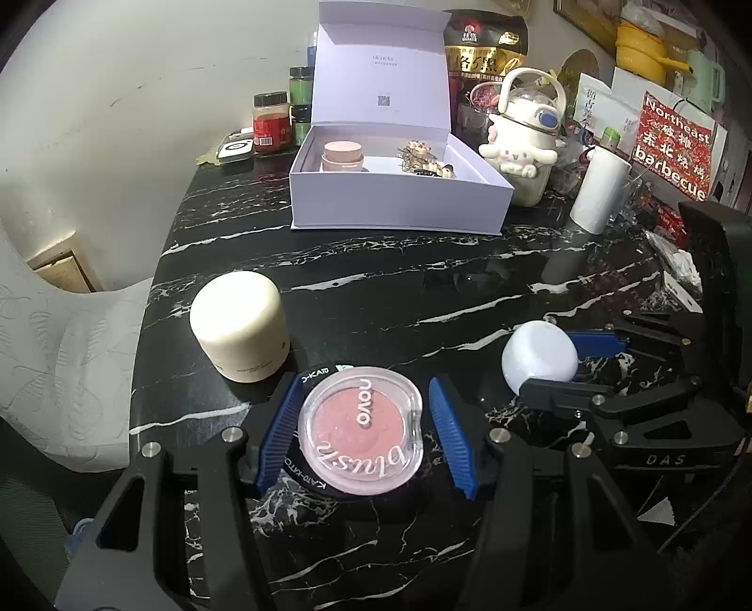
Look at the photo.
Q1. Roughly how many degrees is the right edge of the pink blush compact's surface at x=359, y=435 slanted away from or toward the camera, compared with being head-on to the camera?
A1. Away by 1°

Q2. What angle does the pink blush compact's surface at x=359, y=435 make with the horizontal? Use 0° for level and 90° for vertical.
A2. 5°

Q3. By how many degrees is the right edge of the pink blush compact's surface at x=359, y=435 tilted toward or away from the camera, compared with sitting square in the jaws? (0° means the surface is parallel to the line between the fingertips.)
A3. Away by 1°

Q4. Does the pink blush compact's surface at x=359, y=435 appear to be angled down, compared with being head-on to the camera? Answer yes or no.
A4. No

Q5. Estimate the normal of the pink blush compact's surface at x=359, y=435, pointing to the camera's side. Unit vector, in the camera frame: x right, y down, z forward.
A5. x=0.06, y=-0.61, z=-0.79

